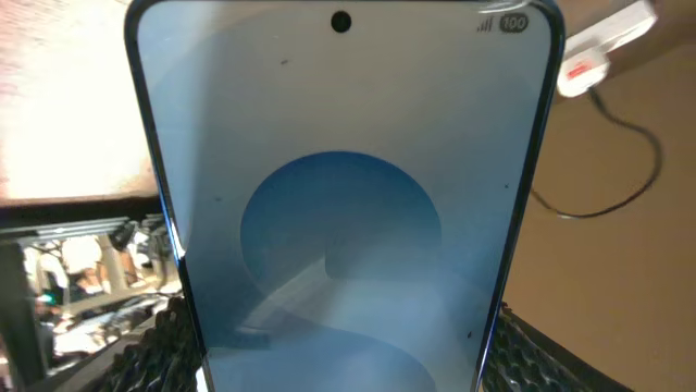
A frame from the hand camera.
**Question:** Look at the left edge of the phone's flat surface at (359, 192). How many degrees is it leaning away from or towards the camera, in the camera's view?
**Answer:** 0 deg.

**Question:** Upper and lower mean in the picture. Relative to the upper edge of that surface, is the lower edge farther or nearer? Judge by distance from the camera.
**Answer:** Farther.

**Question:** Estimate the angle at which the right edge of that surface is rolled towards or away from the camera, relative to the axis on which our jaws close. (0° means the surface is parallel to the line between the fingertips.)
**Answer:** Towards the camera by 1 deg.

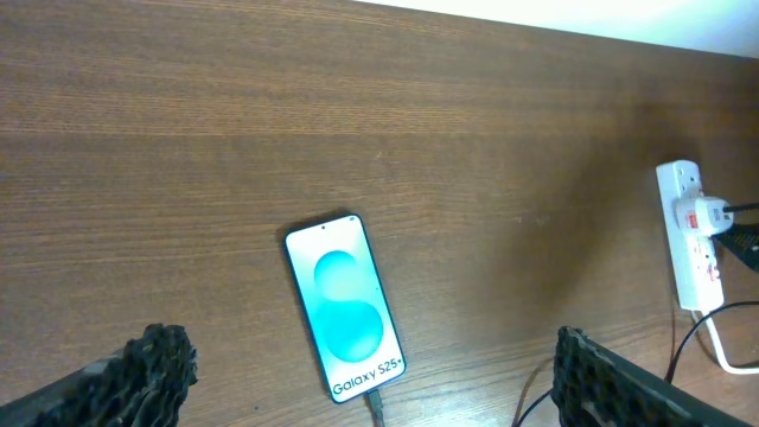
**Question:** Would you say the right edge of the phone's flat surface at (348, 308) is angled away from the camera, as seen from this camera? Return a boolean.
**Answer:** True

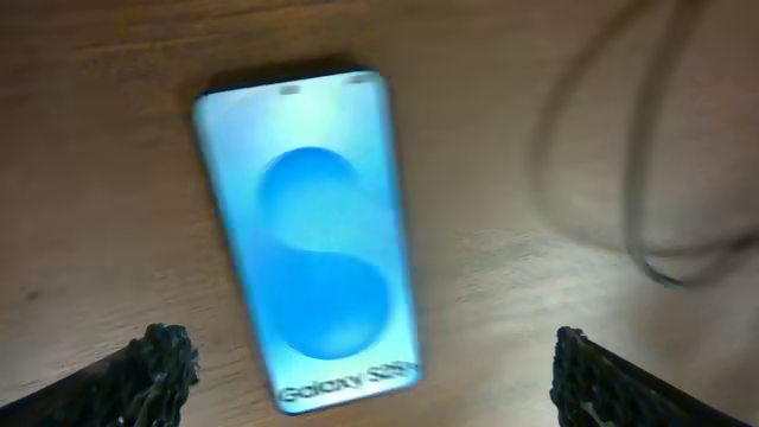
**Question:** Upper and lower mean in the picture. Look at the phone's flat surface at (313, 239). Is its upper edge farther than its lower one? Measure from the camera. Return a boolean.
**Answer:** False

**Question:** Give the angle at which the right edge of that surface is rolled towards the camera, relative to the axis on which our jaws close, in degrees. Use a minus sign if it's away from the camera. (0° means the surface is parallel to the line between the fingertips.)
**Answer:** -10

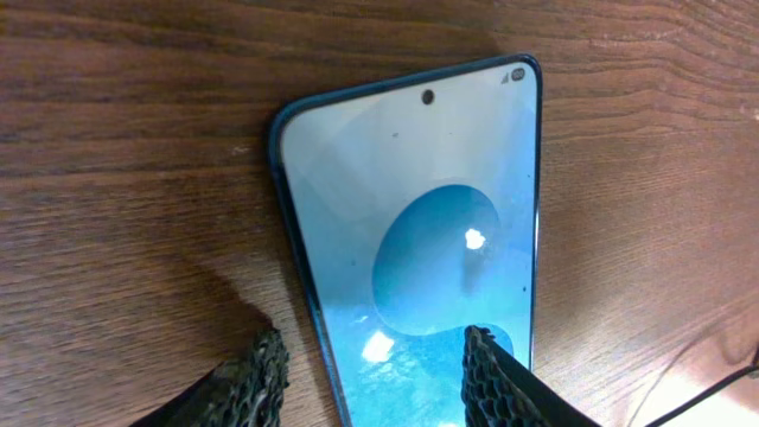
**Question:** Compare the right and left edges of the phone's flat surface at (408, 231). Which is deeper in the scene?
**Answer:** The right edge.

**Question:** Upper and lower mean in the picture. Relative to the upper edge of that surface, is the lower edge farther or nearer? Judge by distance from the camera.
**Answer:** Farther.

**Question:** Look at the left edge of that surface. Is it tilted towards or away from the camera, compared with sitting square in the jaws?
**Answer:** Towards the camera.

